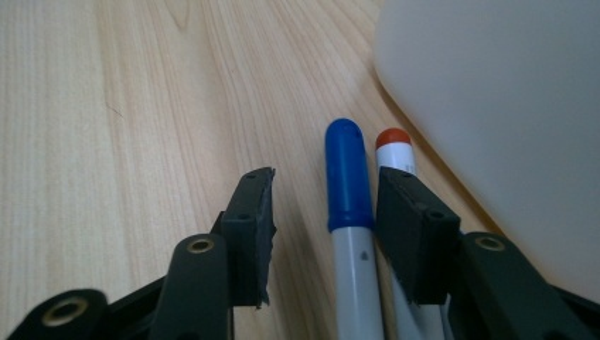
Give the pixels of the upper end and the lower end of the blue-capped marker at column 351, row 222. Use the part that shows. column 343, row 119 and column 360, row 339
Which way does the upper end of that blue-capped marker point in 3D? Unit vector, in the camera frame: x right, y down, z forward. (-0.01, -0.91, 0.40)
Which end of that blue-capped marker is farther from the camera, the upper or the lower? upper
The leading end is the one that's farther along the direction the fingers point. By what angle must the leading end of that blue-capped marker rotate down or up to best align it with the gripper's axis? turn it 49° down
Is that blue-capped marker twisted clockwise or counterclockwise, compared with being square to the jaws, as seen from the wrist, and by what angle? 1° counterclockwise
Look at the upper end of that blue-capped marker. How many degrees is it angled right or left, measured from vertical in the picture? 4° left
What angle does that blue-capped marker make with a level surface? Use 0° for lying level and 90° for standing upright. 1°
